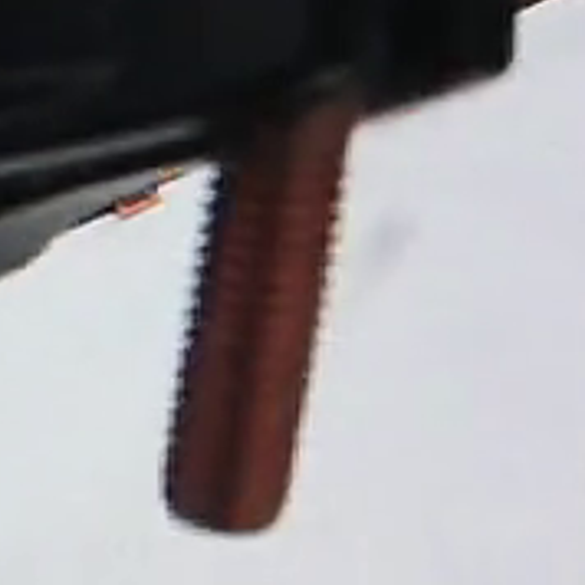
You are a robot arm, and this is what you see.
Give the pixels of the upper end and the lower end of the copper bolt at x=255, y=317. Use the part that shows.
x=285, y=90 and x=226, y=532
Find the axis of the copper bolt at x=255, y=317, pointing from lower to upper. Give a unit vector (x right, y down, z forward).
[0.13, -0.99, -0.08]
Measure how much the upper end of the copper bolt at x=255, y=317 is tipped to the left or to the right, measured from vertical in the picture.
8° to the right
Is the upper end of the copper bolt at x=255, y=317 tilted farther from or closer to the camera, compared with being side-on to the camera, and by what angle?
6° closer to the camera
